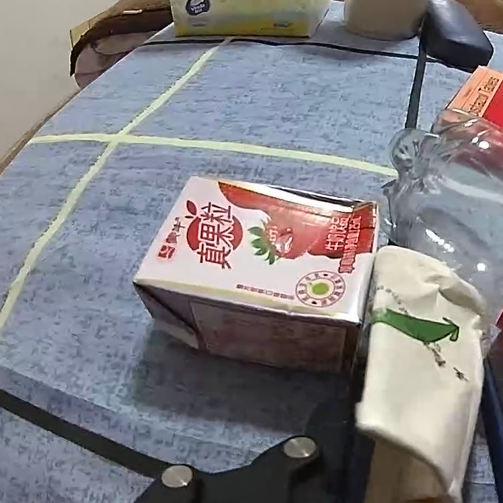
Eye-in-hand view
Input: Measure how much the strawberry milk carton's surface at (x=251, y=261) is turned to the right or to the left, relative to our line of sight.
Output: left by 5 degrees
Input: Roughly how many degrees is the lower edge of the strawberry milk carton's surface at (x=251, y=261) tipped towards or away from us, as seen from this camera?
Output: towards by 40 degrees
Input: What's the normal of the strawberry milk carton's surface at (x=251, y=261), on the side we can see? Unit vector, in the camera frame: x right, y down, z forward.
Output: [-0.06, -0.66, -0.75]
